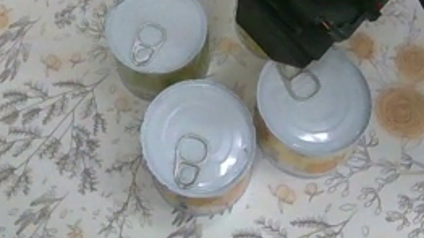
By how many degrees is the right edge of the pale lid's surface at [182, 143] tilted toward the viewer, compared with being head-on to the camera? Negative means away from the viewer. 4
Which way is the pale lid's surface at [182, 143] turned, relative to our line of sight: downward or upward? Upward.
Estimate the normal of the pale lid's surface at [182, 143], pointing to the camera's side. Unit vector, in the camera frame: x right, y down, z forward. x=-0.03, y=-0.25, z=-0.97
